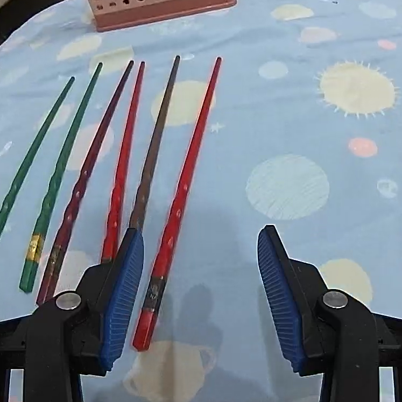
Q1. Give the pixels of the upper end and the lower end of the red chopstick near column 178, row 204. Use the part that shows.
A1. column 219, row 57 and column 139, row 350

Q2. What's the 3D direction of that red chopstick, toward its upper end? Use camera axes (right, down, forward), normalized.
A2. x=0.19, y=-0.82, z=0.54

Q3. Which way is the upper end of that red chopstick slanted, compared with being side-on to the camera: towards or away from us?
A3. Away

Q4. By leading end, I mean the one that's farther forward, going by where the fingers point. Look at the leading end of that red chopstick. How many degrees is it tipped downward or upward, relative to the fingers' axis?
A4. 34 degrees up

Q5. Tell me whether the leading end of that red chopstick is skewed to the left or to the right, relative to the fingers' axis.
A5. Right

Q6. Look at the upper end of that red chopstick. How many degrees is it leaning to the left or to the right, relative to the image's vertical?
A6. 15 degrees right

